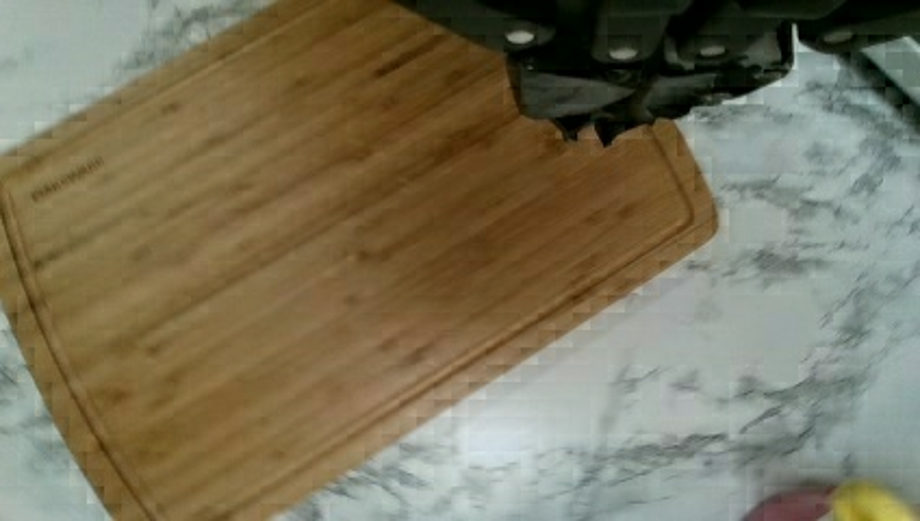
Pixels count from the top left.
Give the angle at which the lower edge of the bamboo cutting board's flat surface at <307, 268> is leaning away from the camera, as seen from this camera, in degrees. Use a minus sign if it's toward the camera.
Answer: -10
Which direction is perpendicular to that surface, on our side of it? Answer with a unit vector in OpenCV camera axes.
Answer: (-0.02, -0.19, -0.98)
